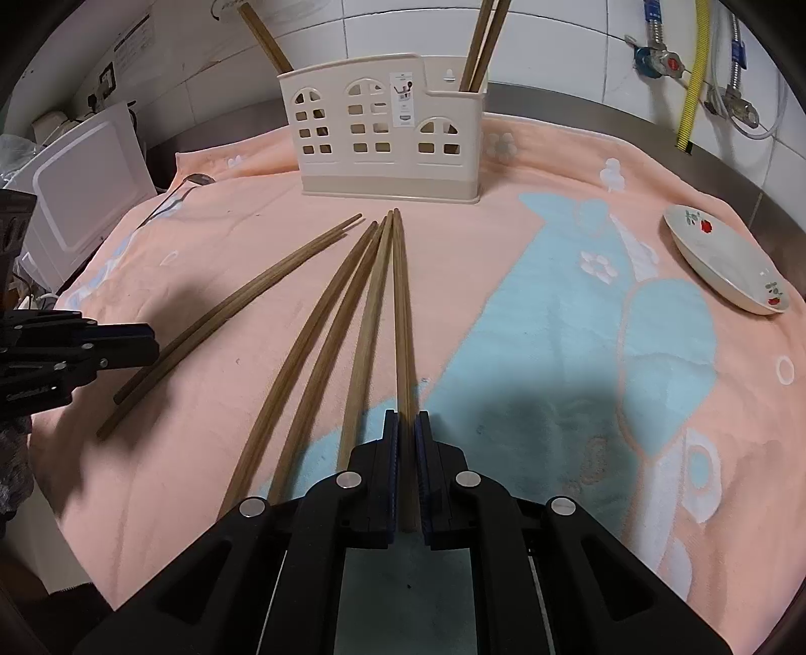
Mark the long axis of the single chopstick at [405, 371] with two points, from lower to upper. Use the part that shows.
[412, 531] and [397, 209]

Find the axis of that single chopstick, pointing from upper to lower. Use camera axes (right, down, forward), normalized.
(0.03, 0.73, -0.68)

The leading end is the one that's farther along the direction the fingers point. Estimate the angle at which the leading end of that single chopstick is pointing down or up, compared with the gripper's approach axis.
35 degrees up

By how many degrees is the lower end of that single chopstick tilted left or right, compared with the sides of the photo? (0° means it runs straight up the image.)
3 degrees right

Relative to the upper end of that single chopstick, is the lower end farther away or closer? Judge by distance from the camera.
closer

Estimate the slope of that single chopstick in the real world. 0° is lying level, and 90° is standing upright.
0 degrees

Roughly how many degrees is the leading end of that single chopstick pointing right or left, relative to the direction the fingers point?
2 degrees left

